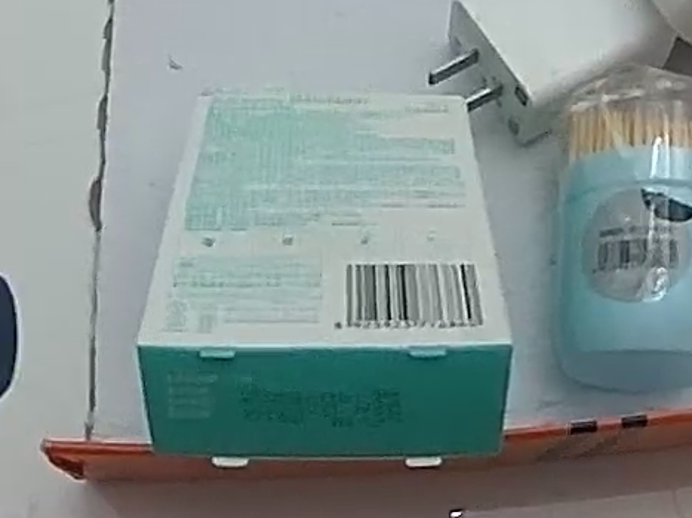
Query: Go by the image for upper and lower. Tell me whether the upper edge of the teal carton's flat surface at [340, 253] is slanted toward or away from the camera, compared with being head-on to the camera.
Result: away
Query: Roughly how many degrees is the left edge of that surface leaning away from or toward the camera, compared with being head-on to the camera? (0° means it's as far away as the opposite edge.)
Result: away by 3 deg
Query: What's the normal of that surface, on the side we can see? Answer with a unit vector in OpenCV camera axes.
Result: x=-0.03, y=-0.78, z=-0.62
